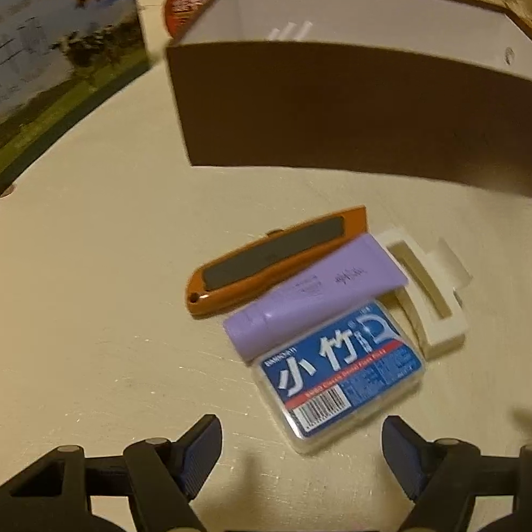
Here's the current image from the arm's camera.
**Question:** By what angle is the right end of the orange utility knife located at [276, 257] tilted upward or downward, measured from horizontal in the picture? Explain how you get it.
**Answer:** Ends: right [367, 213]; left [185, 305]
Result: 27 deg up.

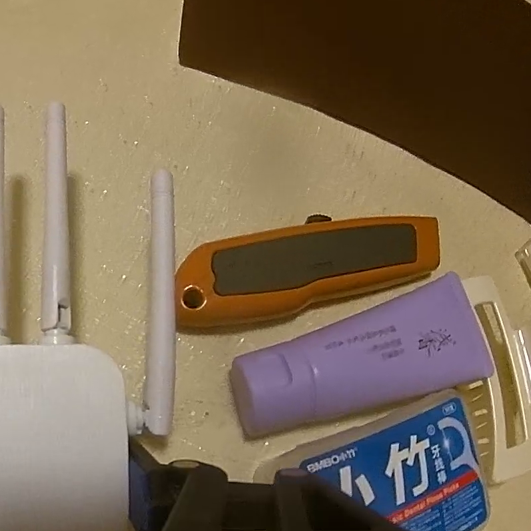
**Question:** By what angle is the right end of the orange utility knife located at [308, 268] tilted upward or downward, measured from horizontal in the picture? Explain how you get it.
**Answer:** Ends: right [441, 240]; left [172, 297]
Result: 12 deg up.

